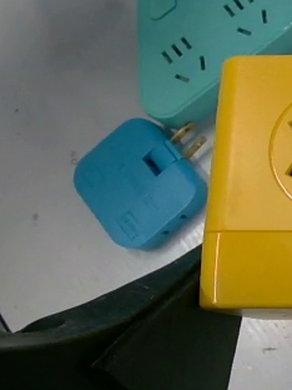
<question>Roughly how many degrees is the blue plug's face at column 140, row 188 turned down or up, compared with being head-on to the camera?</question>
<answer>14° up</answer>
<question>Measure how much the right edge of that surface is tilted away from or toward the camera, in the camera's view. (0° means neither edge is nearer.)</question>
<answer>29° toward the camera</answer>
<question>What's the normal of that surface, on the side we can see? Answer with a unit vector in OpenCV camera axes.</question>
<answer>[-0.47, -0.19, -0.86]</answer>
